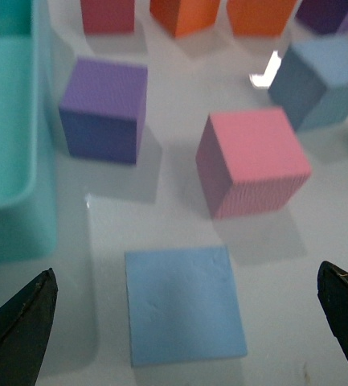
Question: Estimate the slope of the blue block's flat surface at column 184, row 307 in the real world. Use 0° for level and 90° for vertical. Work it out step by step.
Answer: Normal (right, down, forward): x=0.13, y=-0.49, z=-0.86
Up: x=0.14, y=-0.50, z=-0.85
Result: 1 deg.

